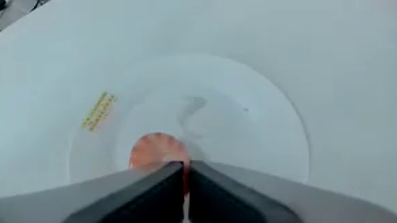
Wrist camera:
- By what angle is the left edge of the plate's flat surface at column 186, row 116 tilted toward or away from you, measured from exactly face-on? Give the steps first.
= Normal (right, down, forward): x=-0.01, y=-0.48, z=-0.88
Result: 4 deg away from me
